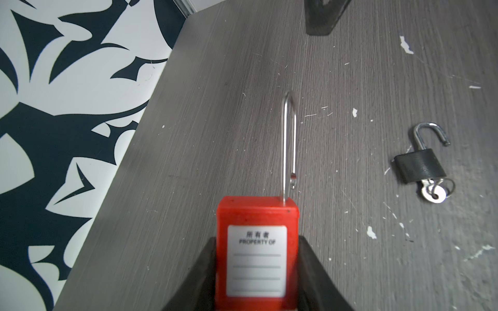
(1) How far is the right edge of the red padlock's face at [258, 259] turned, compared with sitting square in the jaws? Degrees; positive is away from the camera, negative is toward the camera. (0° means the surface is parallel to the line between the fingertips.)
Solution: 0
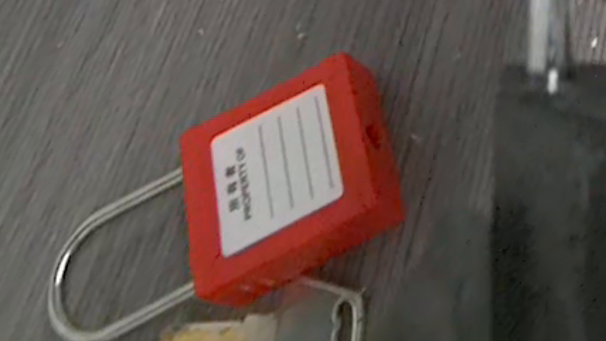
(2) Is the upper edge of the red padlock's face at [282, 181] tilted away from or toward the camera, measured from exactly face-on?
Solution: away
